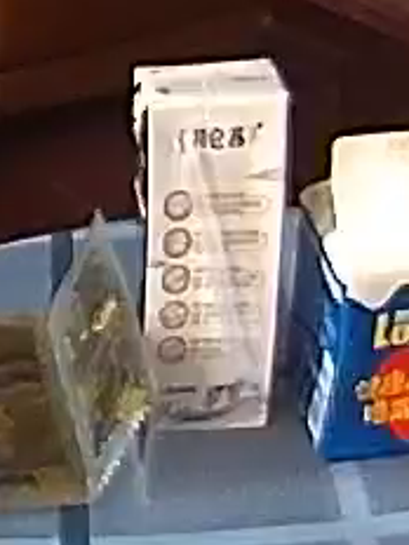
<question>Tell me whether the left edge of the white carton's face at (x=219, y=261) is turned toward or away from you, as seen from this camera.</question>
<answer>Toward.</answer>
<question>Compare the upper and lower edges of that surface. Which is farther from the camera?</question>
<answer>Lower.</answer>
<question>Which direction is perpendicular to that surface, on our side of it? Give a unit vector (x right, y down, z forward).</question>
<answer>[0.12, 0.45, -0.88]</answer>
